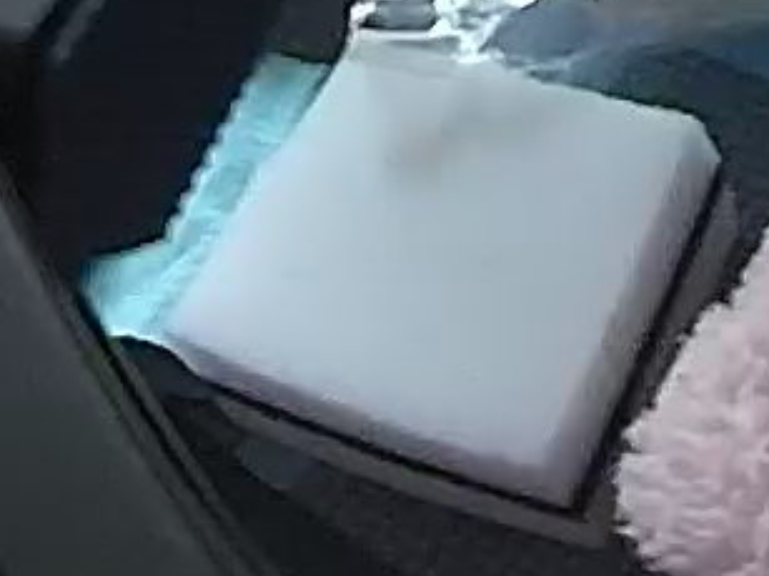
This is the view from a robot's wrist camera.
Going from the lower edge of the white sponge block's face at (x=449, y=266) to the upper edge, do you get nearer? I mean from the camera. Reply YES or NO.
NO
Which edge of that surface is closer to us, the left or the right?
The right edge.
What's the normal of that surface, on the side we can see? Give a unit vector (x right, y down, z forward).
(-0.32, -0.50, -0.81)
